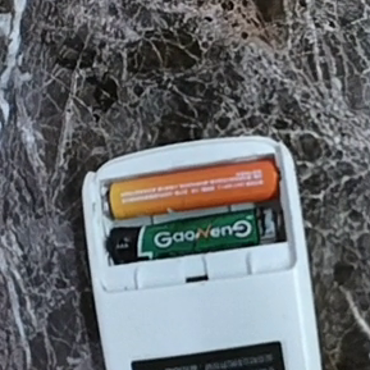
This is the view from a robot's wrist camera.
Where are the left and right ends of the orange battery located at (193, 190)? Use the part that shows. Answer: (109, 203) and (278, 178)
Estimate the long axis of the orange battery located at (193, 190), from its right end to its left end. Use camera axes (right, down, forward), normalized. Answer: [-0.97, 0.15, 0.18]
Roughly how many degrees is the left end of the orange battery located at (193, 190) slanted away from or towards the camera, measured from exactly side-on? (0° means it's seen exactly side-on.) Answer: away from the camera by 9 deg
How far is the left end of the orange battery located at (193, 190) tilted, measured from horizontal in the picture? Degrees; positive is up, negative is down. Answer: -9
